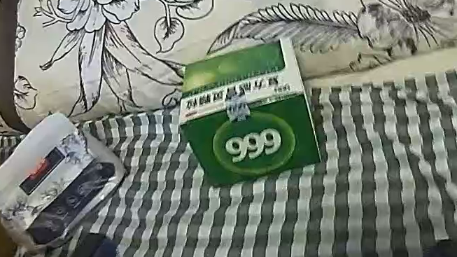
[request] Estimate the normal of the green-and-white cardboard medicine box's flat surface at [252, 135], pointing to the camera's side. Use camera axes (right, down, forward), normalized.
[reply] x=0.01, y=0.63, z=-0.78
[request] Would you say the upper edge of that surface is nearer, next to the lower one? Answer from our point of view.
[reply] Yes
